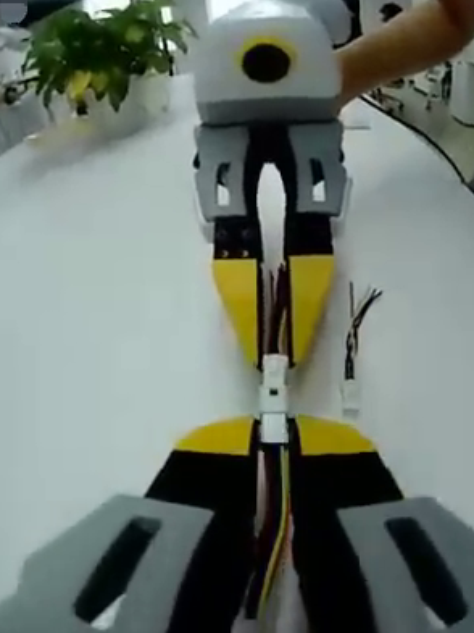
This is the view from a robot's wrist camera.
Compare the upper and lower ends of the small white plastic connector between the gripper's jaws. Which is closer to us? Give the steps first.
Ends: upper 274,354; lower 274,443
Axis, lower to upper (right, down, forward): x=0.09, y=-0.66, z=0.75
Result: Lower
